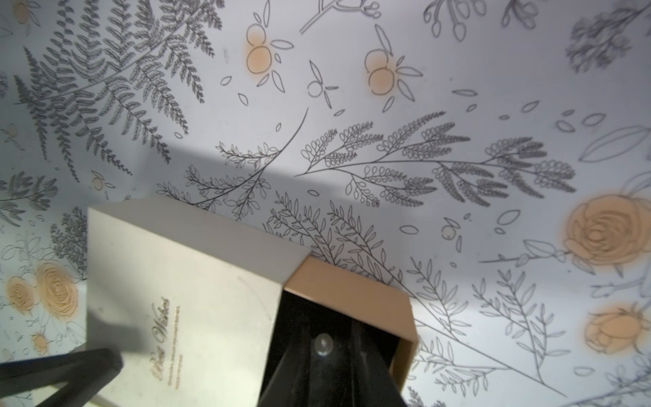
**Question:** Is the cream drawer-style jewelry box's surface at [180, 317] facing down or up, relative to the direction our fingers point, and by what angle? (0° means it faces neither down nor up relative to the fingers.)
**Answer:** 17 deg up.

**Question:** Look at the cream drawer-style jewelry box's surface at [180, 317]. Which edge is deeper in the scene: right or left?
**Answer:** Left.

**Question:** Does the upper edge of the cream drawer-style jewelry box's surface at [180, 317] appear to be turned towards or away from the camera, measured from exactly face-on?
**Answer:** Towards.

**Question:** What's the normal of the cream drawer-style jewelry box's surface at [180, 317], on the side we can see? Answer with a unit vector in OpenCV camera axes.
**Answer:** x=-0.22, y=0.16, z=-0.96

